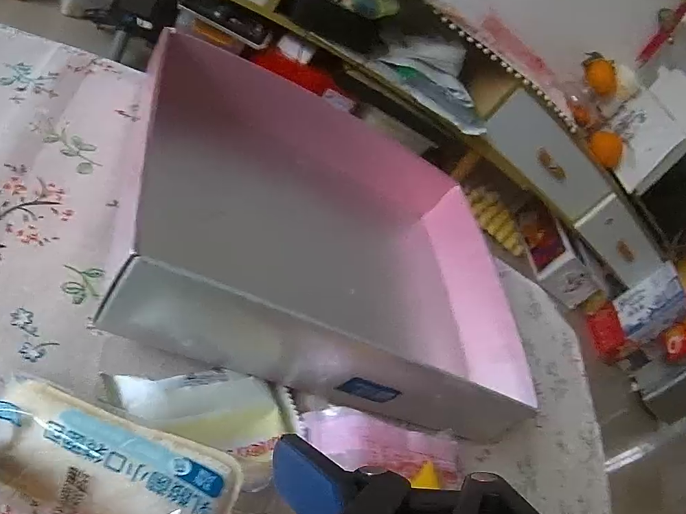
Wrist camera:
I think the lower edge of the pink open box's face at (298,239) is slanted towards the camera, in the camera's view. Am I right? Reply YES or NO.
YES
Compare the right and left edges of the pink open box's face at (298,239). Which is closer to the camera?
The left edge.
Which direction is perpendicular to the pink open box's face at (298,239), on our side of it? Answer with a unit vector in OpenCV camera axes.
[0.62, -0.54, -0.56]
